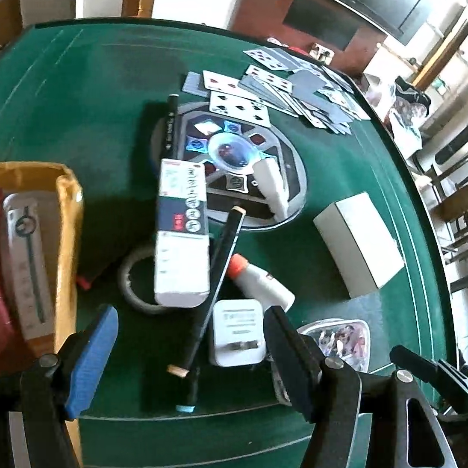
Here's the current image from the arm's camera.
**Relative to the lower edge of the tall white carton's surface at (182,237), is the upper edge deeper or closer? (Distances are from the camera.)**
deeper

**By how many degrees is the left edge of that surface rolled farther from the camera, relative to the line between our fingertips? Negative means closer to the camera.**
-14

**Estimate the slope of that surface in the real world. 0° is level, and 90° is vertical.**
4 deg

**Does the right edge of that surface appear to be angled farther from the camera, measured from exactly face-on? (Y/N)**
Y

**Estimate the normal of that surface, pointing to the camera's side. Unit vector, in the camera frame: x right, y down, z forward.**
[0.39, -0.46, -0.80]

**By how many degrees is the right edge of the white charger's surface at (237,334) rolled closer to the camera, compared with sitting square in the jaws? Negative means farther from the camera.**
-12

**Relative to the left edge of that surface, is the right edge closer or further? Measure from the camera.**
further

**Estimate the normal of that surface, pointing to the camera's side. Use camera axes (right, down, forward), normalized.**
[0.36, -0.42, -0.83]

